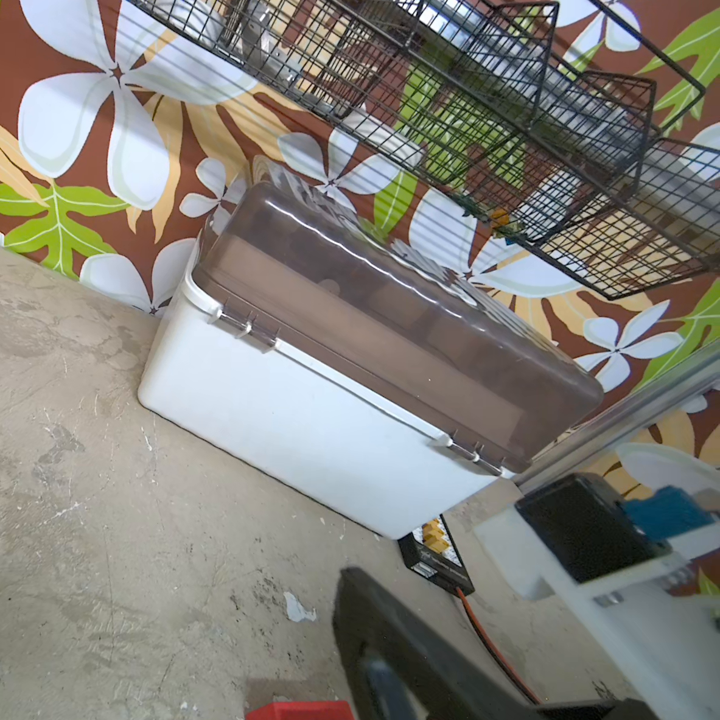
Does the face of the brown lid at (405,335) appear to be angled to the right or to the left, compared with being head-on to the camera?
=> To the right
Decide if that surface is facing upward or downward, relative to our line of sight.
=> Downward
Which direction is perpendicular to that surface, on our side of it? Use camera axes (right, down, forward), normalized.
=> [0.24, 0.46, -0.85]
